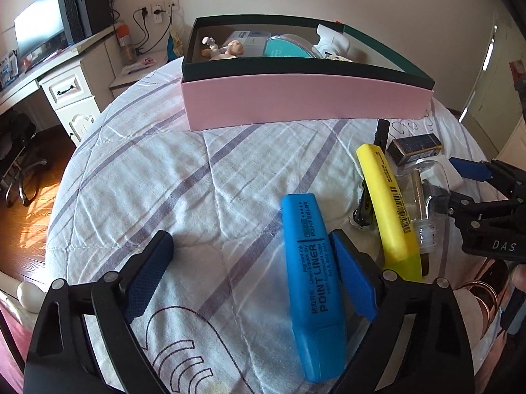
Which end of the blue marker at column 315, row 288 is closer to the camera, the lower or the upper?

lower

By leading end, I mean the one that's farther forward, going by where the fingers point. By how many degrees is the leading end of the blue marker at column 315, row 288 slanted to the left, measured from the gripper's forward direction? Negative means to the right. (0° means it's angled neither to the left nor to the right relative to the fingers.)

2

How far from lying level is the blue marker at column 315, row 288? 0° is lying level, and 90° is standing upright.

7°

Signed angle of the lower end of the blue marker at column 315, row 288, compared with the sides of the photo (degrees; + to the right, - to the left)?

9

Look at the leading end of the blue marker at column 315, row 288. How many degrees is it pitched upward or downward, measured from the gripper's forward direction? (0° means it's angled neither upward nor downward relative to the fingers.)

30° up

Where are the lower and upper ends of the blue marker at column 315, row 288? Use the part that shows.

column 326, row 380 and column 295, row 193

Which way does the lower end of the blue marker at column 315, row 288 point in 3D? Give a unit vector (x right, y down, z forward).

(0.08, 0.77, -0.63)

